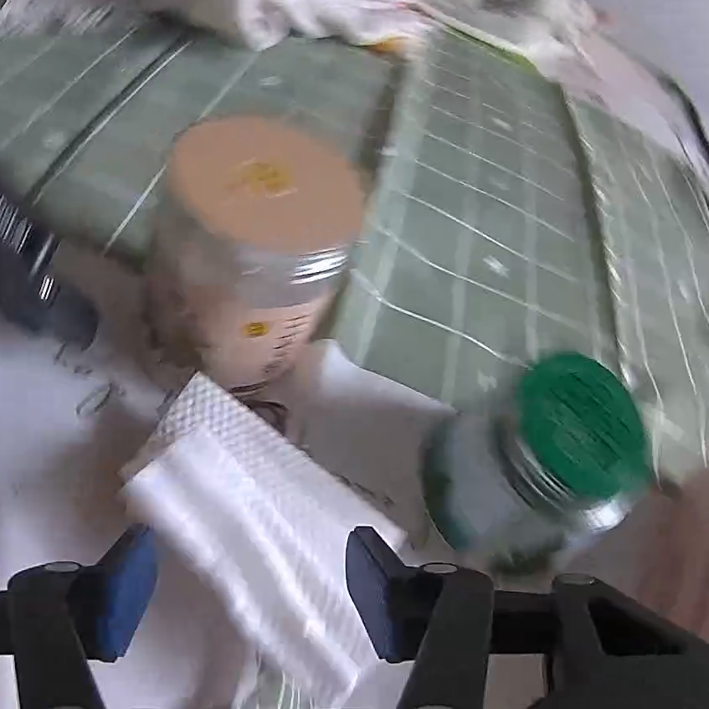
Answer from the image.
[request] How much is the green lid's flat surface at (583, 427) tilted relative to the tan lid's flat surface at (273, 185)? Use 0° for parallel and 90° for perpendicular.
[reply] 4°
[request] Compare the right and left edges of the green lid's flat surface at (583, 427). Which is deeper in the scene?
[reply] right
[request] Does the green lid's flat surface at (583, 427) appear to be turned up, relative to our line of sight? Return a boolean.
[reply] true
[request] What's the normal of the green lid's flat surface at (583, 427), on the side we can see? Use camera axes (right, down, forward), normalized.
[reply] x=0.29, y=-0.53, z=-0.80
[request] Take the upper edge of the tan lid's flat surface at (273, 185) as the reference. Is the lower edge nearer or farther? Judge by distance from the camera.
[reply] nearer
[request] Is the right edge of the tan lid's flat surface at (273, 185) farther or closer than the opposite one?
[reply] farther
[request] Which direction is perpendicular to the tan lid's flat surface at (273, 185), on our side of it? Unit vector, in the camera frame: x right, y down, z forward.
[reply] x=0.35, y=-0.52, z=-0.78
